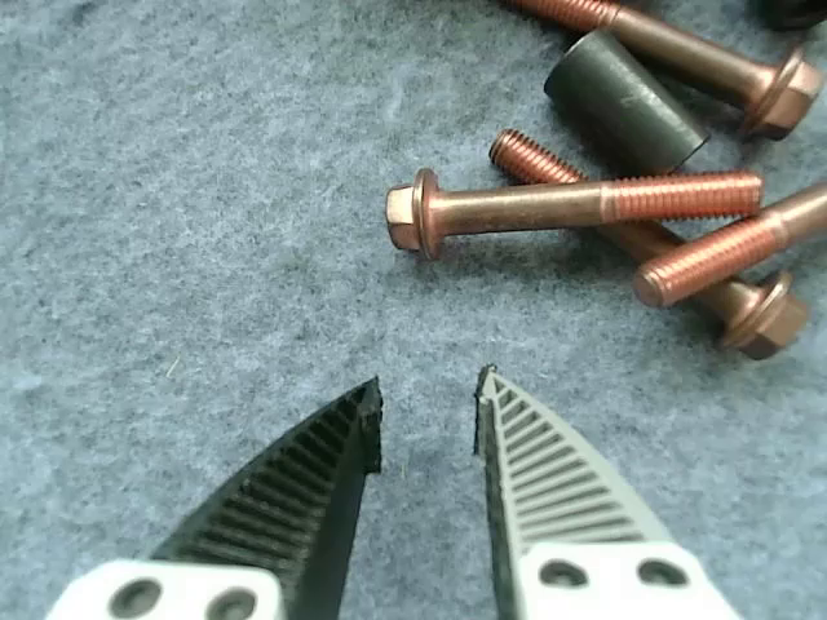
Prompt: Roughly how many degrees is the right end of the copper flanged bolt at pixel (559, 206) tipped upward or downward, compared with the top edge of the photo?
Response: 4 deg up.

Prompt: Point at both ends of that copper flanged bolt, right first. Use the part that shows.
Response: (761, 193) and (386, 218)

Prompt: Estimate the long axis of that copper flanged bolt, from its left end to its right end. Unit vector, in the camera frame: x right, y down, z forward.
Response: x=0.97, y=-0.03, z=-0.22

